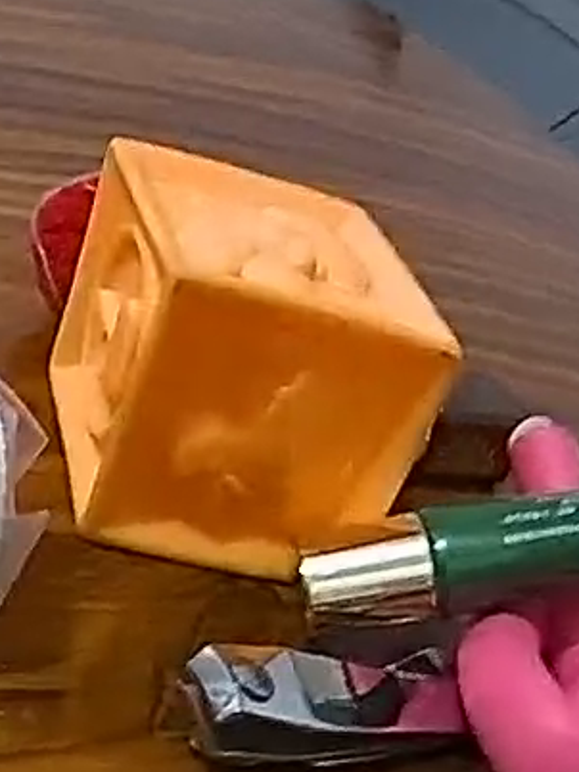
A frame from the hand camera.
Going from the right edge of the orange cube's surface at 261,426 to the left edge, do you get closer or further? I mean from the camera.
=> closer
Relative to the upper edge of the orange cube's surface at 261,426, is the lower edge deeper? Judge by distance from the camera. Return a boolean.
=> true
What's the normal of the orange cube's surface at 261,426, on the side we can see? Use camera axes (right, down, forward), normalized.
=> (0.27, 0.52, -0.81)
